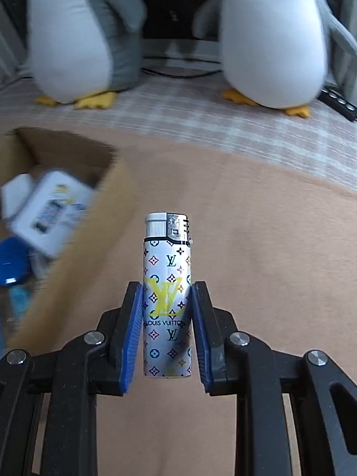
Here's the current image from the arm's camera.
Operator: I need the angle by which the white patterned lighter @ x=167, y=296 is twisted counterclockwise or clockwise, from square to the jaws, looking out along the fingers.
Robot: counterclockwise by 1 degree
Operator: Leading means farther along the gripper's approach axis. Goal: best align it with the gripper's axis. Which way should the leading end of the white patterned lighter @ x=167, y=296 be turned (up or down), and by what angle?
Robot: turn it down by 56 degrees
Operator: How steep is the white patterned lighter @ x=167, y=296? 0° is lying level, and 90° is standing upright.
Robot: 8 degrees
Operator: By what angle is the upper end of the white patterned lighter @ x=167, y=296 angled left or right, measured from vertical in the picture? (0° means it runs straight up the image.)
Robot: 0 degrees
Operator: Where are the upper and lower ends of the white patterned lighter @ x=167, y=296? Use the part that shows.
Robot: x=166, y=212 and x=167, y=378
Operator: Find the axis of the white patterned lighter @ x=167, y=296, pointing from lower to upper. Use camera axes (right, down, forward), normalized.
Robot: [-0.02, -0.96, 0.27]
